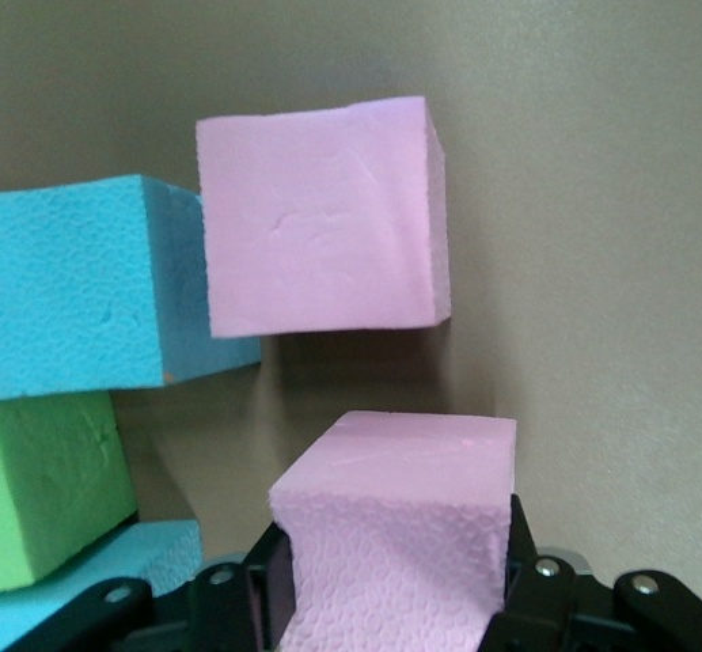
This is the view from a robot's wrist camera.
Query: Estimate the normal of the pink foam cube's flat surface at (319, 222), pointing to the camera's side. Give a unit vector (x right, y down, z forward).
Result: x=-0.26, y=0.04, z=-0.97
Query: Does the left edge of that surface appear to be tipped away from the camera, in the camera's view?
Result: yes
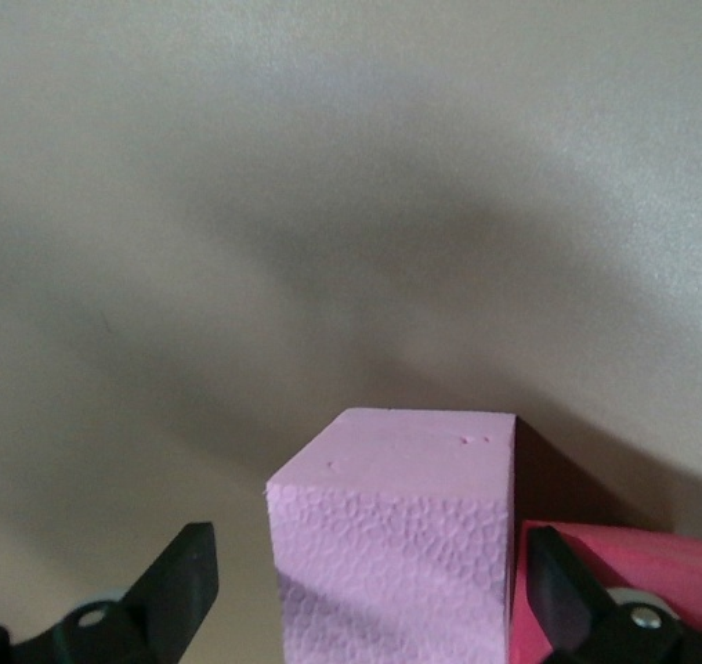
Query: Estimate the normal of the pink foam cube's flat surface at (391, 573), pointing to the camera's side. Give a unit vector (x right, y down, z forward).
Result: x=-0.31, y=0.16, z=-0.94
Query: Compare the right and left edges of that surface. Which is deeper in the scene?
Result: left
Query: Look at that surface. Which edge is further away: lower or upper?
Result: lower
